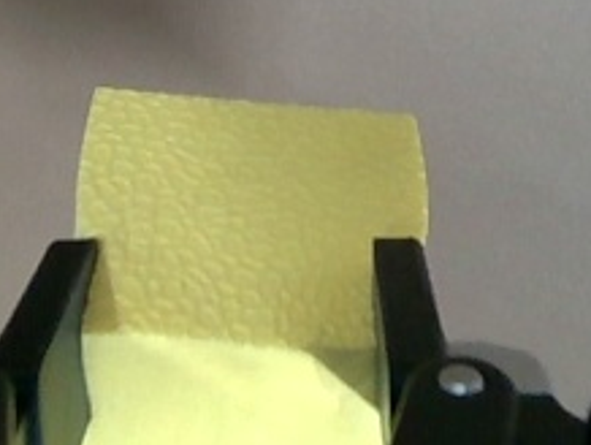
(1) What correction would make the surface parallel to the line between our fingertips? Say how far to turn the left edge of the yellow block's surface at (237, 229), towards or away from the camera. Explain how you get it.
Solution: Normal (right, down, forward): (0.10, -0.66, -0.74)
Line between the fingertips: (1.00, -0.01, 0.00)
Result: Turn it 7 deg away from the camera
